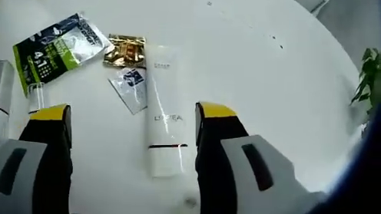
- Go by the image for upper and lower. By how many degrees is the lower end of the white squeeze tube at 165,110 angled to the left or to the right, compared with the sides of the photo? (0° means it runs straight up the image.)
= 5 degrees to the right.
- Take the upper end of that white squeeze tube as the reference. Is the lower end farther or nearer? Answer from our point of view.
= Nearer.
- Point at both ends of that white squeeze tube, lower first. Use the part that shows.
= 169,176 and 158,43
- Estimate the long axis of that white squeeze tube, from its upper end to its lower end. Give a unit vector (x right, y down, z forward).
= [0.18, 0.88, -0.43]
